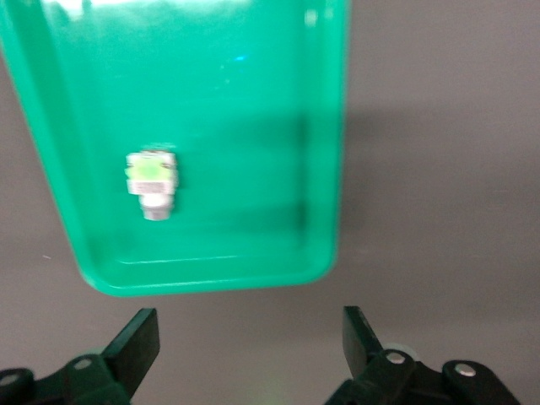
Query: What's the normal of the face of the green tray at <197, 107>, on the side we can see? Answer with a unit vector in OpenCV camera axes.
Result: [0.06, 0.41, -0.91]
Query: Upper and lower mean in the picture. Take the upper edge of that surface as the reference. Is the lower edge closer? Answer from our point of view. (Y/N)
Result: N
